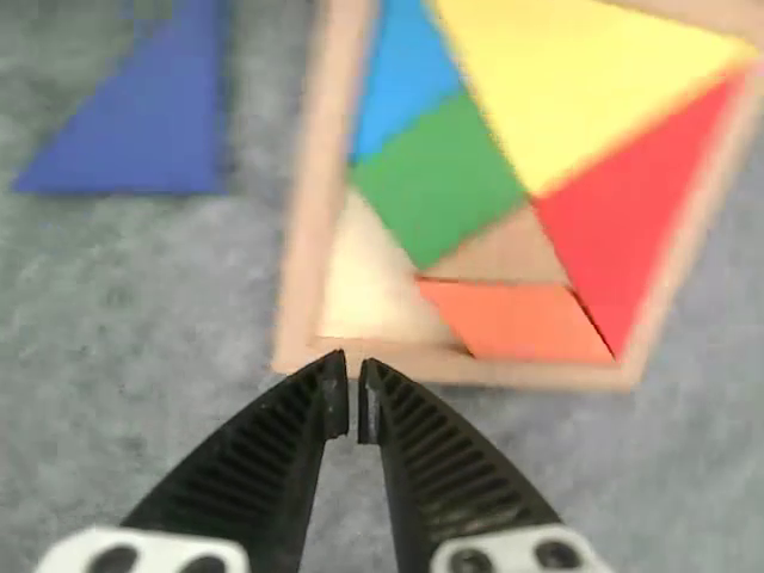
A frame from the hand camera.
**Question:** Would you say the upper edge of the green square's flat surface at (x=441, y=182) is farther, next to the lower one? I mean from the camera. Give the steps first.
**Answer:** Normal (right, down, forward): x=0.21, y=0.39, z=-0.90
Result: no

